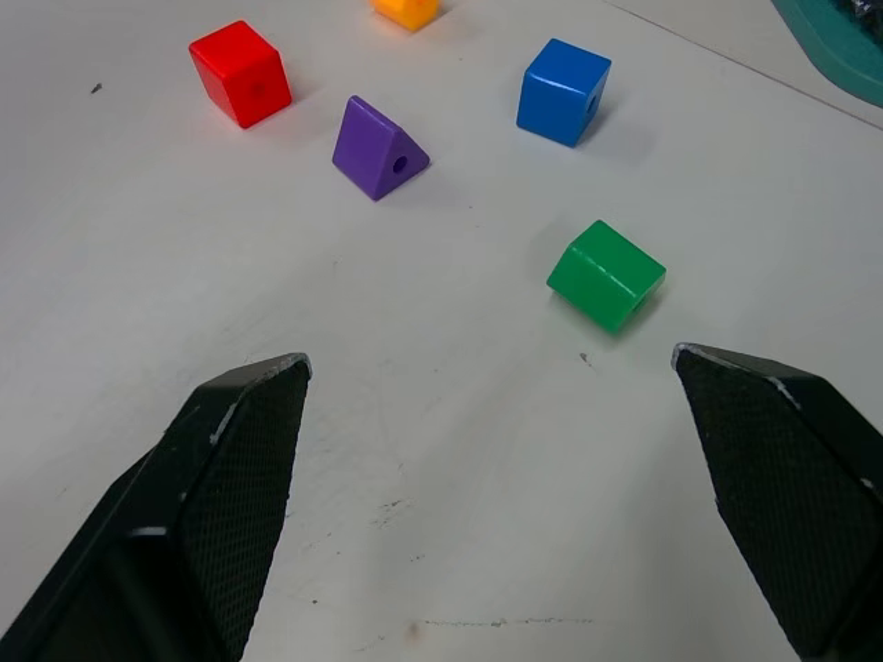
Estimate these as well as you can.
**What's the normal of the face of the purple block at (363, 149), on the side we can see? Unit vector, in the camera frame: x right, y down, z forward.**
(-0.63, 0.34, -0.70)

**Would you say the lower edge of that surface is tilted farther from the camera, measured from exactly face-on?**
Yes

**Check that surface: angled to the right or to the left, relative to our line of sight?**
To the left

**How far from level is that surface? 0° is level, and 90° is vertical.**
63°

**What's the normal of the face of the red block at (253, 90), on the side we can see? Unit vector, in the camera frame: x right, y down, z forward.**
(0.64, 0.66, -0.40)

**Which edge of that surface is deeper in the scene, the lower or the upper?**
The lower edge

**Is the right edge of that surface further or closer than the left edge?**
Further

